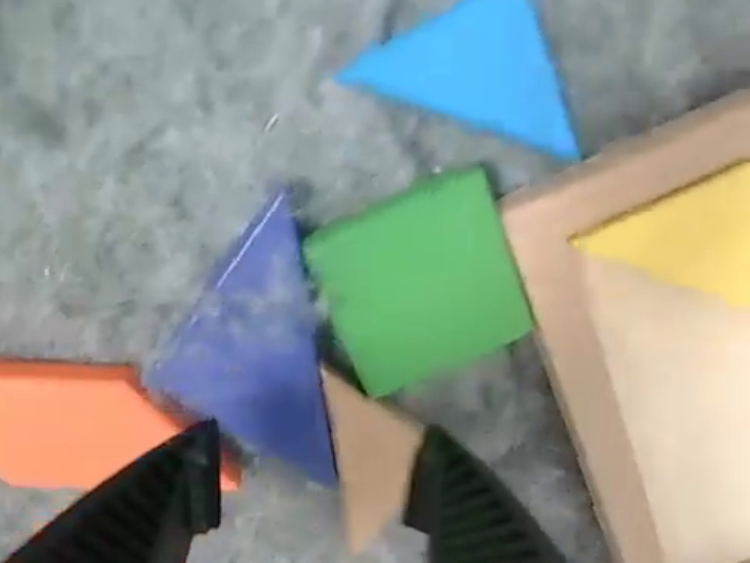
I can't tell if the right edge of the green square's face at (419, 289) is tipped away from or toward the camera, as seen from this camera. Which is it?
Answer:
Away
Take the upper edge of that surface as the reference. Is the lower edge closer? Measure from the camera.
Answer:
Nope
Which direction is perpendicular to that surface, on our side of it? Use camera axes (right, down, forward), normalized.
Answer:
x=0.17, y=0.35, z=-0.92
